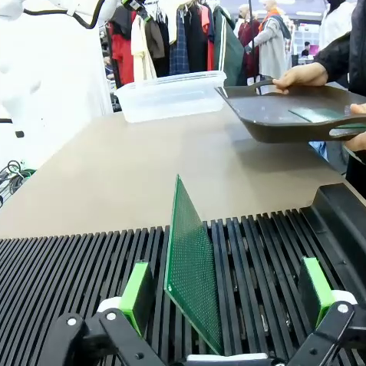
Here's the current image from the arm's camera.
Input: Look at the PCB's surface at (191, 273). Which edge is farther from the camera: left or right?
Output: The right edge
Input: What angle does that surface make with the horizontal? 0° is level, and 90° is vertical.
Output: 75 degrees
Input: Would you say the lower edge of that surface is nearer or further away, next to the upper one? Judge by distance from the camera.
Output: Nearer
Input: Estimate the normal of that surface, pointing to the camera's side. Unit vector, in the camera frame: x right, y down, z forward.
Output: [0.92, -0.33, -0.21]
